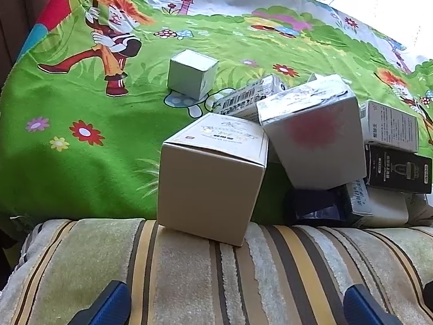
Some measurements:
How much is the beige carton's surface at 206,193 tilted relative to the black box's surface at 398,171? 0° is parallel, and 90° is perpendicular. 29 deg.
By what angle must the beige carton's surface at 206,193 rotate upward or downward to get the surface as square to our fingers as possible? Turn it upward by 16 deg.
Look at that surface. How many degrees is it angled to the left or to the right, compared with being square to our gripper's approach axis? To the left by 10 deg.
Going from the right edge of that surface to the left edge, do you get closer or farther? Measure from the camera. Farther.
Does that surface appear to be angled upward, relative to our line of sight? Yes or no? No.
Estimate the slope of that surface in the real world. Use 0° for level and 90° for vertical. 63 deg.
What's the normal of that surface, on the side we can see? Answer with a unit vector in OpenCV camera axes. x=-0.22, y=0.35, z=-0.91
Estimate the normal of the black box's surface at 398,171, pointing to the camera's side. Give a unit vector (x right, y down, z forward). x=-0.12, y=-0.12, z=-0.99
